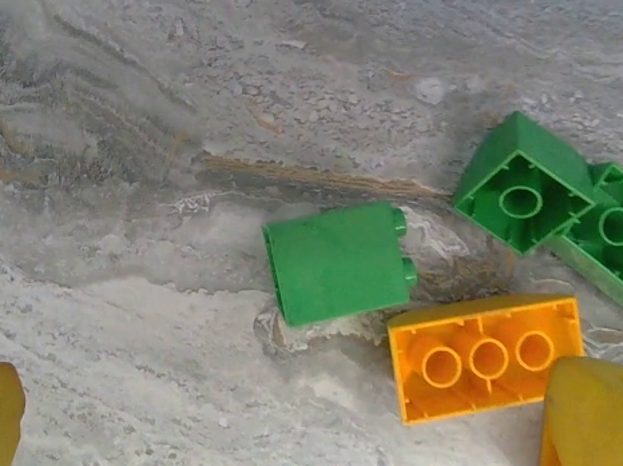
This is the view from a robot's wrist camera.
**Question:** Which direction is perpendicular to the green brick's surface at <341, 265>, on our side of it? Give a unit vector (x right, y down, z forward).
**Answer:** x=0.13, y=0.06, z=-0.99

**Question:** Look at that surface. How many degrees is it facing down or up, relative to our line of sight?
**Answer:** Down by 7 deg.

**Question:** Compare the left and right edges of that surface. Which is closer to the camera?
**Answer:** Left.

